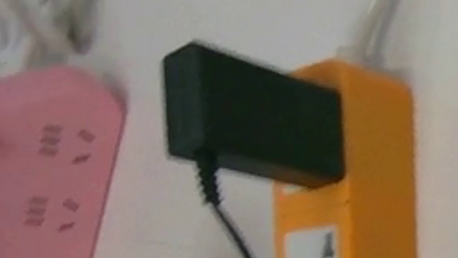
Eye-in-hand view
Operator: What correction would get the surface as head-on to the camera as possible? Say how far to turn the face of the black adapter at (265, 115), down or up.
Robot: Turn it down by 14 degrees.
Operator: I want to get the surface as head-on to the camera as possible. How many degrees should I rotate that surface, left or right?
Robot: Turn it left by 29 degrees.
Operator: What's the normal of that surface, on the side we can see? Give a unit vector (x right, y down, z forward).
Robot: x=0.45, y=-0.20, z=-0.87
